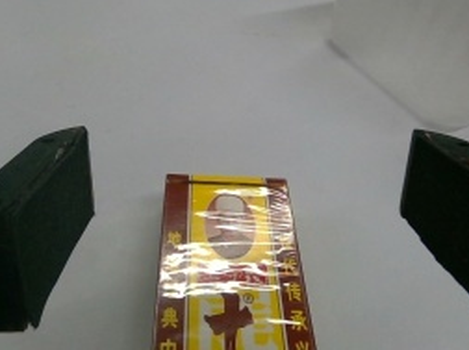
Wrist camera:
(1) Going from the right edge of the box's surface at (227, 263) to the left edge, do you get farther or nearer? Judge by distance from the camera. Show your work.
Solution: Normal (right, down, forward): (0.14, -0.63, -0.77)
Result: nearer
